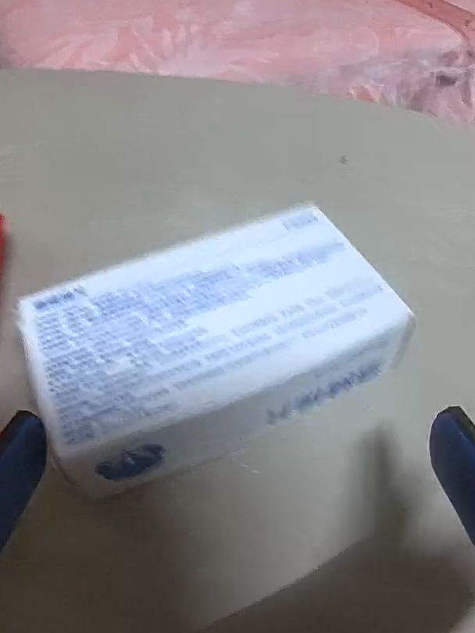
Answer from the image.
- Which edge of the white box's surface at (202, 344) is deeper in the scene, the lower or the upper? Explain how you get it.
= Normal (right, down, forward): x=0.01, y=-0.60, z=-0.80
Result: Upper
